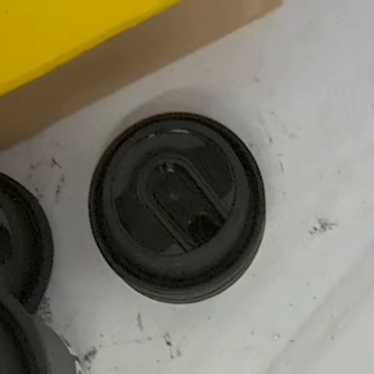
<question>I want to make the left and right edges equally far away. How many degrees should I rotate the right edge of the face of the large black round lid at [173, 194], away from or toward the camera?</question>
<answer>turn it 4 degrees away from the camera</answer>
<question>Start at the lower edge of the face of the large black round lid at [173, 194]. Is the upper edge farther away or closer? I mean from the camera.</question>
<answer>farther away</answer>
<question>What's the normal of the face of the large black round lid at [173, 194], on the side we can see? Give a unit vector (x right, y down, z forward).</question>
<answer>[-0.05, -0.29, -0.96]</answer>
